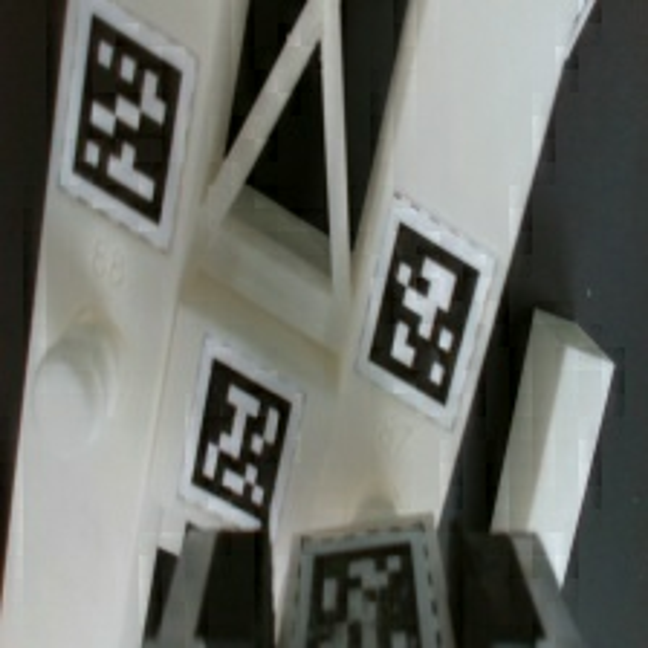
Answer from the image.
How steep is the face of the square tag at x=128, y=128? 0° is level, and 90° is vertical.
1 degree

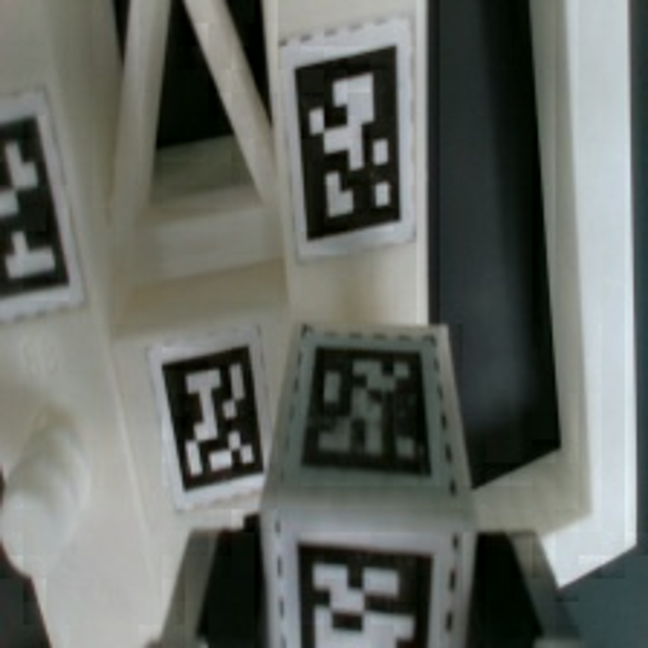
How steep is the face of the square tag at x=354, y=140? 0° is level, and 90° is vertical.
2 degrees

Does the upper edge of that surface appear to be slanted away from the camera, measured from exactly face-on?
nope

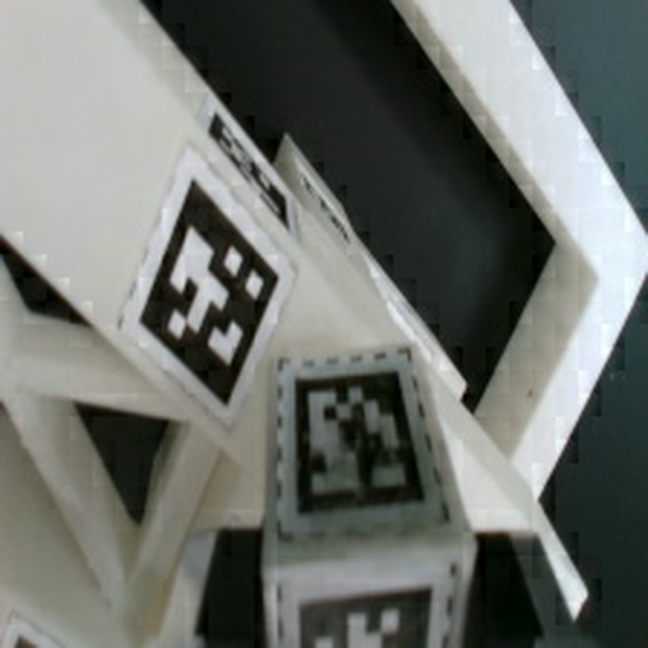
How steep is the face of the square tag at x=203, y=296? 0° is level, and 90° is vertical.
2 degrees

